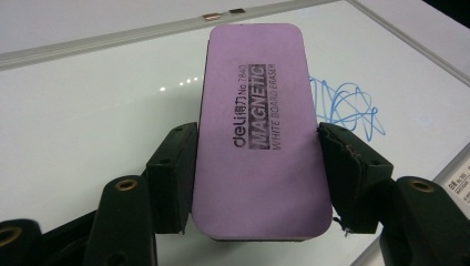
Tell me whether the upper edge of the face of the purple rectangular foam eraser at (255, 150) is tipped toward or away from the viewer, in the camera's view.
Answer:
away from the viewer
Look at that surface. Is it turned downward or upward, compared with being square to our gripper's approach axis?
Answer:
upward
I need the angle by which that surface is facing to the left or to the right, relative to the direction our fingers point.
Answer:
0 deg
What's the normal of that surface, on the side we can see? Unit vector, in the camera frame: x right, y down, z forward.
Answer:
[0.01, -0.43, -0.90]
